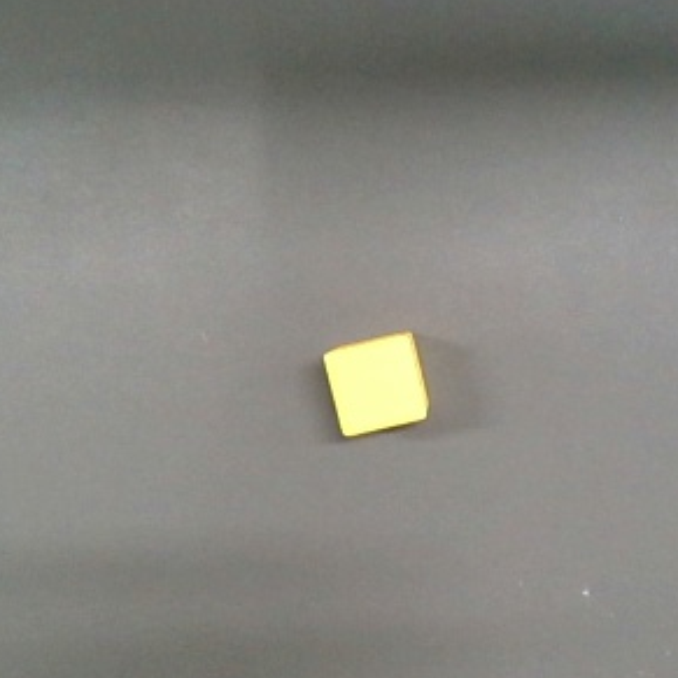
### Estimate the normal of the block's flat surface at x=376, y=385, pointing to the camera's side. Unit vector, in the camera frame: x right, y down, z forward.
[-0.09, 0.07, -0.99]

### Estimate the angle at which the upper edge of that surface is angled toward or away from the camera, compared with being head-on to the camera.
7 degrees toward

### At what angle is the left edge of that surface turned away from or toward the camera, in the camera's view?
3 degrees away

